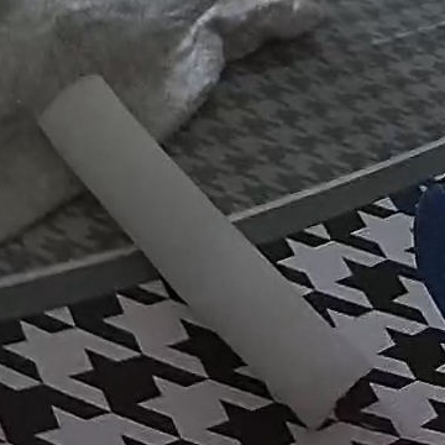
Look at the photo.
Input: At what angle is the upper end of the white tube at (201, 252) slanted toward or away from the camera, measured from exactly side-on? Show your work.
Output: Ends: upper (62, 92); lower (342, 406)
Axis, lower to upper (right, down, forward): [-0.66, -0.73, 0.18]
Result: Away by 11°.
